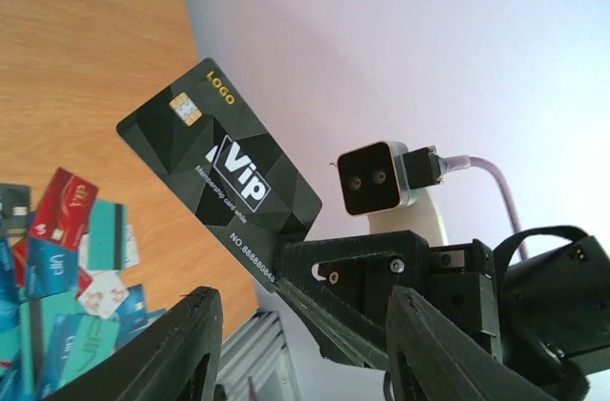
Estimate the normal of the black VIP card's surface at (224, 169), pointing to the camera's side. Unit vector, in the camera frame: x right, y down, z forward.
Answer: x=0.69, y=-0.16, z=-0.70
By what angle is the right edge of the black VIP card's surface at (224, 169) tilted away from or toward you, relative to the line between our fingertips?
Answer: 44° away
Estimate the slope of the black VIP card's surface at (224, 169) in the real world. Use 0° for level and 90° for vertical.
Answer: 21°
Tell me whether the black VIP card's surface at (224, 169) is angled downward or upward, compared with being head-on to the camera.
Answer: up
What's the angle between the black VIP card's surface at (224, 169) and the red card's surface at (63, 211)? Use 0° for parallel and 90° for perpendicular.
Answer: 21°
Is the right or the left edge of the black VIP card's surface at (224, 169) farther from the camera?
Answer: right
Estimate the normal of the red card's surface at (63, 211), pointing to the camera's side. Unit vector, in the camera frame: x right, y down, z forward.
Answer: x=0.88, y=-0.23, z=-0.41
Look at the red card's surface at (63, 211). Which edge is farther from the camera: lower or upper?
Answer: upper
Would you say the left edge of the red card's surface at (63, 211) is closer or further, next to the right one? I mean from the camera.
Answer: closer
